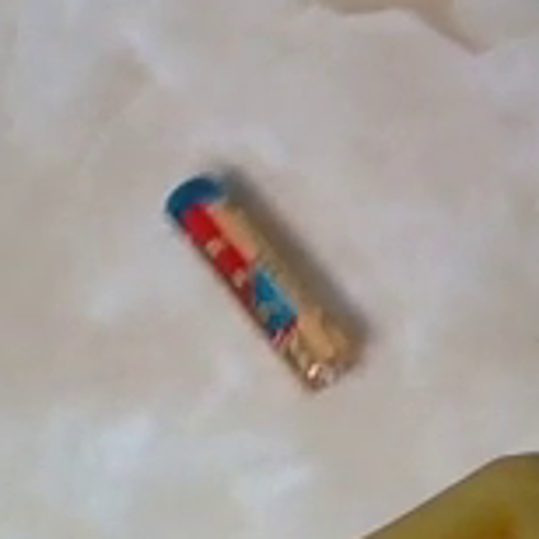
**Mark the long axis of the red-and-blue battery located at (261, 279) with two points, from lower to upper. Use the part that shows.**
(340, 374) and (182, 183)

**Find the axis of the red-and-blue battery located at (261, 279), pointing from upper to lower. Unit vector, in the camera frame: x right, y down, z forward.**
(0.58, 0.70, -0.40)

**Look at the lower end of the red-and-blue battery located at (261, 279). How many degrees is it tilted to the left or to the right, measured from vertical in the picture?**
to the right by 40°

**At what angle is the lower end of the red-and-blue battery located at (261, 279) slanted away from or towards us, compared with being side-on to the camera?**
towards us by 24°

